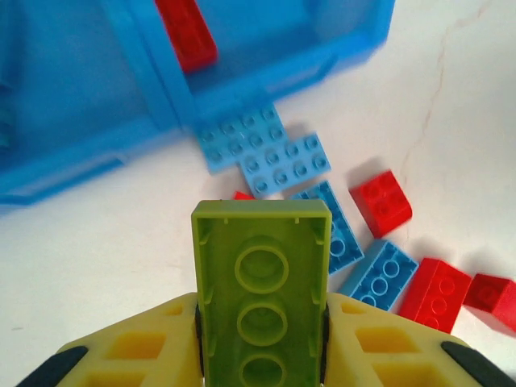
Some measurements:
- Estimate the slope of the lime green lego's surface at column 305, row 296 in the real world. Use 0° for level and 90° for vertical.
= 19°
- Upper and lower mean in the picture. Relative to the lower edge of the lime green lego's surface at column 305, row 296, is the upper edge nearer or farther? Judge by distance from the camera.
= Nearer
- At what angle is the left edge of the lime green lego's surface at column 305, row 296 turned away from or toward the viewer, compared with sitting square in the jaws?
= 2° away
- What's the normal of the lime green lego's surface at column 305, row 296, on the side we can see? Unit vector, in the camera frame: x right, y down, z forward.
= [-0.04, 0.18, -0.98]
